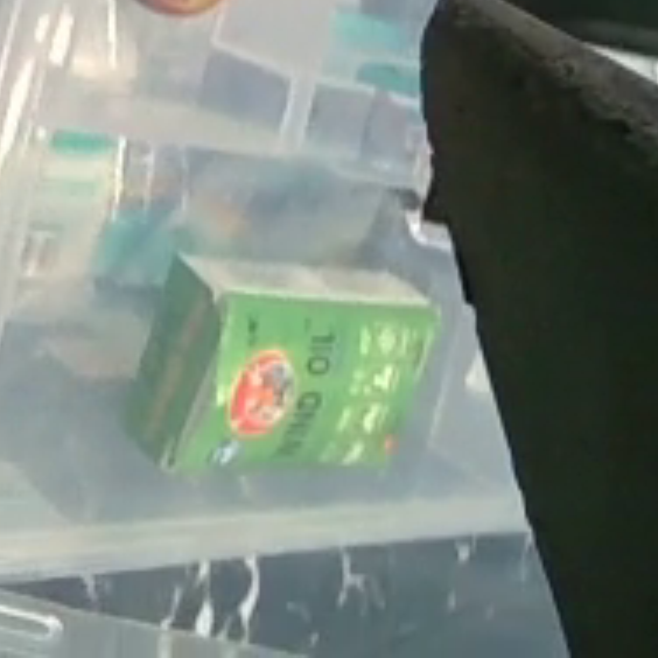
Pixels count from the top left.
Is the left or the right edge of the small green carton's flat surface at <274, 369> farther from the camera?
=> right
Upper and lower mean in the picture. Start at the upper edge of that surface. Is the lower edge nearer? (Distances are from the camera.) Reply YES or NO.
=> NO
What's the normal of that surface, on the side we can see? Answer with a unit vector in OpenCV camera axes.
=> x=0.69, y=0.38, z=-0.61
